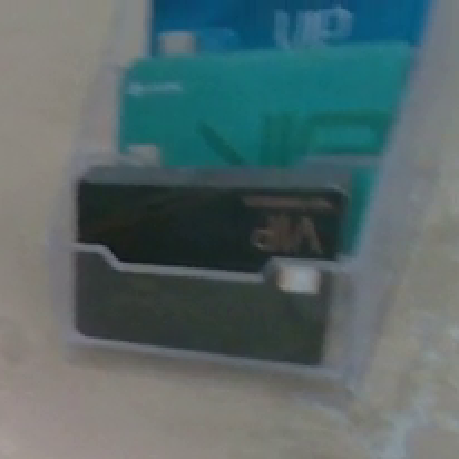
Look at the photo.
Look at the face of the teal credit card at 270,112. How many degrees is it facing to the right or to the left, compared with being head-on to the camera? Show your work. Normal (right, down, forward): (-0.31, -0.06, -0.95)
Result: left by 16 degrees
